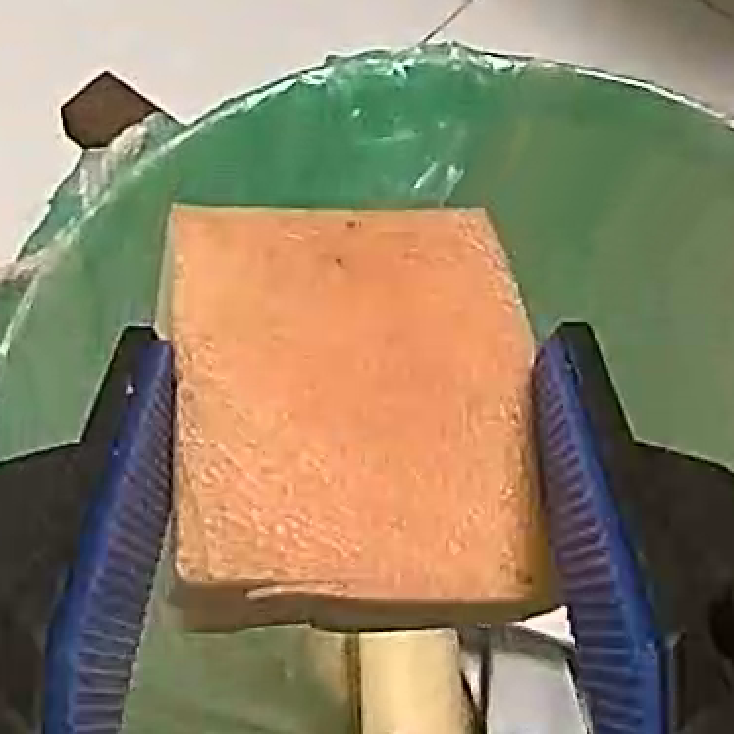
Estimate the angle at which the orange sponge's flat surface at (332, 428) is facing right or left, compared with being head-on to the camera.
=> Right by 5 degrees
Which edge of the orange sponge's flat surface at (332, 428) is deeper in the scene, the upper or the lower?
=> The upper edge
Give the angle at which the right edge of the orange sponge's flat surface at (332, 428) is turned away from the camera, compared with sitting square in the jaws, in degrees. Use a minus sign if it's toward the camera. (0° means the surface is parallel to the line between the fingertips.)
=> 4
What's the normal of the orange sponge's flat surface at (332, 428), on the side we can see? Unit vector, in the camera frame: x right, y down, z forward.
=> x=0.10, y=-0.53, z=-0.84
